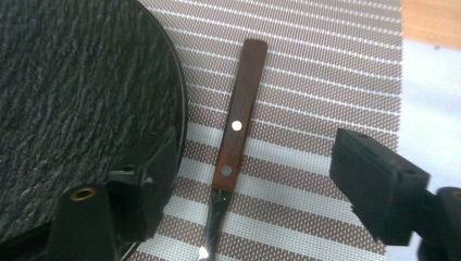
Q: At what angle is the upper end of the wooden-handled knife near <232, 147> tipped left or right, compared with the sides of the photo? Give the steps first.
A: Ends: upper <258, 40>; lower <204, 260>
Result: 14° right
